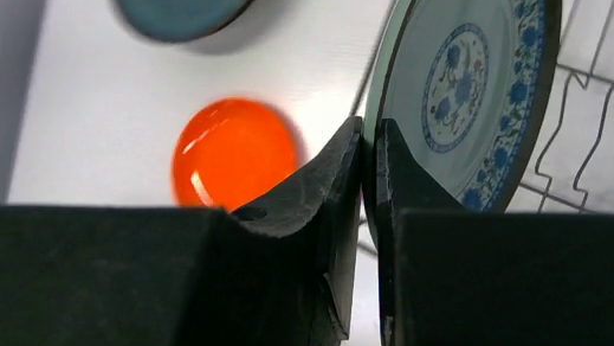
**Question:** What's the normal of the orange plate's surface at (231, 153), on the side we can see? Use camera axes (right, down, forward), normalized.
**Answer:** (-0.46, 0.04, -0.89)

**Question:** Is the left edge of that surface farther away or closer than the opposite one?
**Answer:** farther away

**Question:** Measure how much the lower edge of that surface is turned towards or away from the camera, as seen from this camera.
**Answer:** 0 degrees

